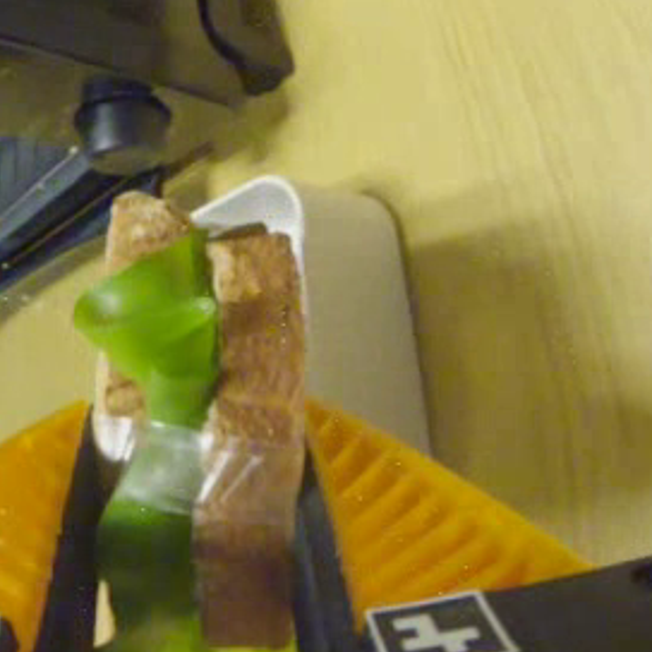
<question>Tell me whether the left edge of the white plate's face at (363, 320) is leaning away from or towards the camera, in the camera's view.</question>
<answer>Towards</answer>
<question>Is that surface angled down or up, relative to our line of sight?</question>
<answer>Up</answer>
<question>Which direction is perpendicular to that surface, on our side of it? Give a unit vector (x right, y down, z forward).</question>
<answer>x=0.70, y=-0.18, z=-0.69</answer>
